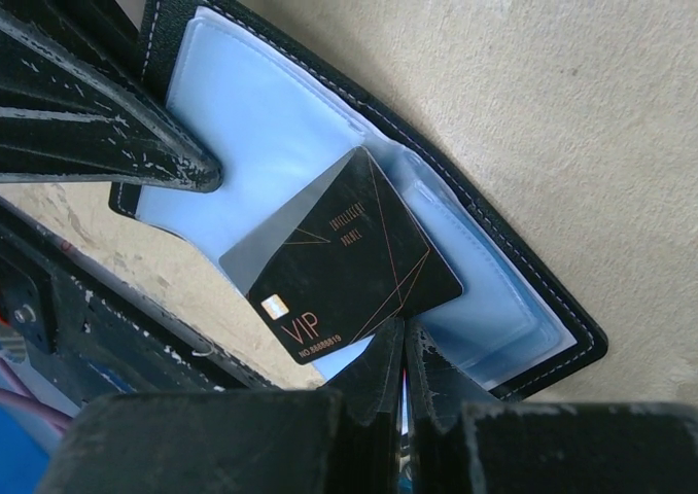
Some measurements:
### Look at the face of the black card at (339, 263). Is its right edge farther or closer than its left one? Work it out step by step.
Normal (right, down, forward): (-0.48, 0.40, -0.78)
Result: Closer.

